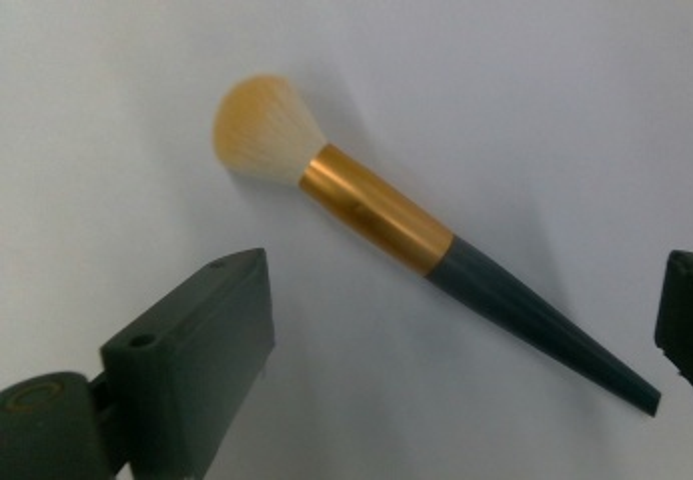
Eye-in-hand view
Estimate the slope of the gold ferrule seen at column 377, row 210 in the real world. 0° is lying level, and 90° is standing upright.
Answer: 7 degrees.
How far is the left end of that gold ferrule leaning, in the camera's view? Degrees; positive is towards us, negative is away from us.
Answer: 7
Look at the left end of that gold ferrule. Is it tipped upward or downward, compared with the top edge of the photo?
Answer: Up.
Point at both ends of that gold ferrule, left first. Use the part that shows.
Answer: column 310, row 161 and column 442, row 258
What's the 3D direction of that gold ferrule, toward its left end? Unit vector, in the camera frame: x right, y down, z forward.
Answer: (-0.81, -0.58, -0.09)
